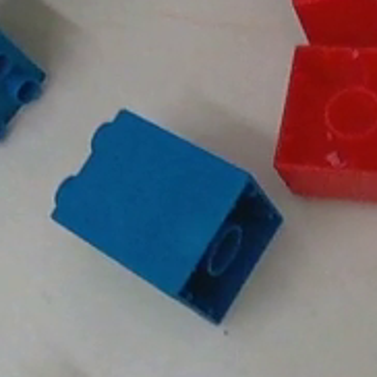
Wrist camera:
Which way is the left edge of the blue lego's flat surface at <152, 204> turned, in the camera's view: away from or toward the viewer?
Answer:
Away from the viewer.
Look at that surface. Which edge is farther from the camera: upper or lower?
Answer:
The upper edge.
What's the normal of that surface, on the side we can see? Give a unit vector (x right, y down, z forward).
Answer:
x=-0.32, y=-0.34, z=-0.88
